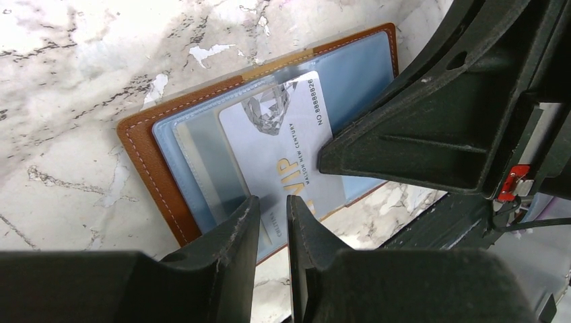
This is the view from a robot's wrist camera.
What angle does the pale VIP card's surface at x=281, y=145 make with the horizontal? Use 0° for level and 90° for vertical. 0°.
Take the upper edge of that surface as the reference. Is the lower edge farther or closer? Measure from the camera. Farther.
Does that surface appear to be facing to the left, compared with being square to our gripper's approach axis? No.
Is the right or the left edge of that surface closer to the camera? Left.
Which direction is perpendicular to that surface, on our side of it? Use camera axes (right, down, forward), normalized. x=0.53, y=0.24, z=-0.82
